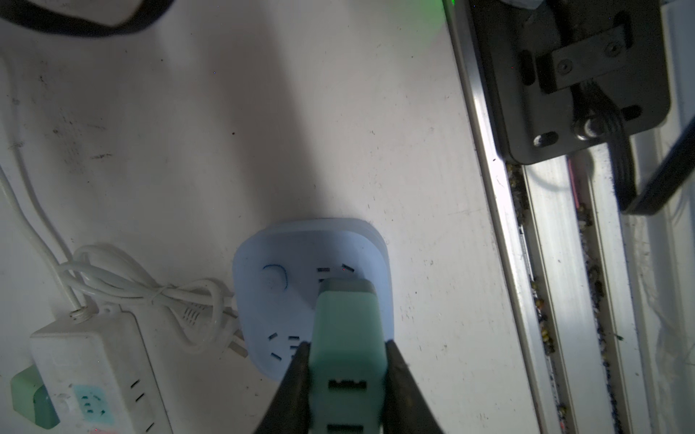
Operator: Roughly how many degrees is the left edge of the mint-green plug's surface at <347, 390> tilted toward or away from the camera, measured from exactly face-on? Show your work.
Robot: Normal (right, down, forward): x=-0.02, y=0.15, z=-0.99
Result: 2° away from the camera
